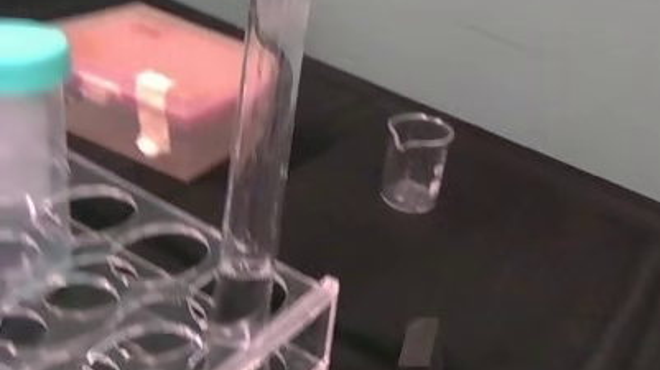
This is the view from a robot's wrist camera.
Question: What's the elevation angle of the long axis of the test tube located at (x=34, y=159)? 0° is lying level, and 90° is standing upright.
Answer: 84 degrees

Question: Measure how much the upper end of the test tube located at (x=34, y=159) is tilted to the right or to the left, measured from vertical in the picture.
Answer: 0 degrees

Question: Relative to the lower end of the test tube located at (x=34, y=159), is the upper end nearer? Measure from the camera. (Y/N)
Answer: Y

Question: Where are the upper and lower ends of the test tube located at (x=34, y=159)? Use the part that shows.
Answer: (x=34, y=20) and (x=33, y=300)

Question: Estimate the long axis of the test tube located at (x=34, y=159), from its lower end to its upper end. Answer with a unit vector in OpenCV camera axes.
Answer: (0.14, -0.86, -0.50)

